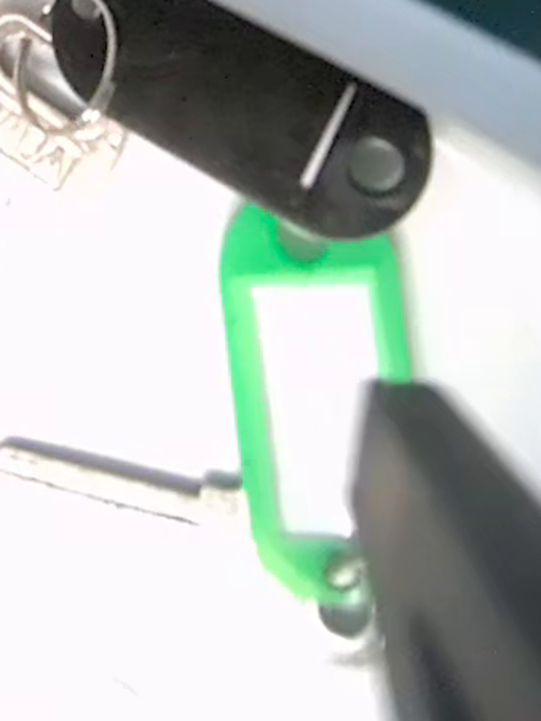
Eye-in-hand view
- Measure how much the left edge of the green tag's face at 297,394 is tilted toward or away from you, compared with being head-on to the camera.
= Away from me by 1°
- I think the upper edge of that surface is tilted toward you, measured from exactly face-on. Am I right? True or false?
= True
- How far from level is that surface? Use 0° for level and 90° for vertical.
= 2°
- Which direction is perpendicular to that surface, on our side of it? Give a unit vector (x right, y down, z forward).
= [-0.03, 0.43, -0.90]
